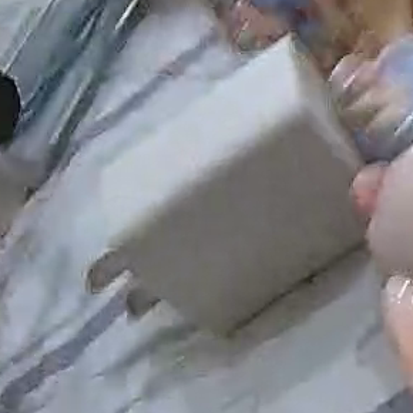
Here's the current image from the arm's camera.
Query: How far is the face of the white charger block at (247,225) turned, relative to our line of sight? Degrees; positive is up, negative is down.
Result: -40
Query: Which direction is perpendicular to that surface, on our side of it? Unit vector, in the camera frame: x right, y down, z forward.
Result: (0.05, 0.63, -0.78)
